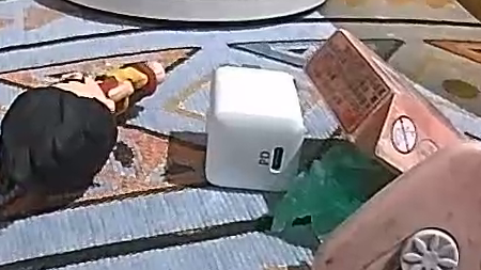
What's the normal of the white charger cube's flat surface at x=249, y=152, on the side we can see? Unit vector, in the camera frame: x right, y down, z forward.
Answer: (-0.01, 0.50, -0.87)
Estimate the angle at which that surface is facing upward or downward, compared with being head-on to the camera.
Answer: 31° downward
